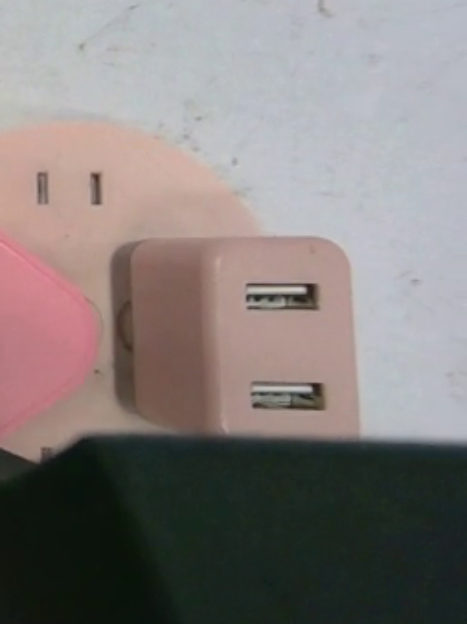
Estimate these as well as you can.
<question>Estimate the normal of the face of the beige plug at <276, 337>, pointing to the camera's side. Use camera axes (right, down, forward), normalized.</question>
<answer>x=0.44, y=0.02, z=-0.90</answer>
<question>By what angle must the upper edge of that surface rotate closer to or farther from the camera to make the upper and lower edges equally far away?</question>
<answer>Turn it 3 deg farther from the camera.</answer>
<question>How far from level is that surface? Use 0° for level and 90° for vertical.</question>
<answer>3 deg.</answer>
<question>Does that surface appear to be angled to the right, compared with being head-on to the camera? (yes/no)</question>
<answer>Yes.</answer>
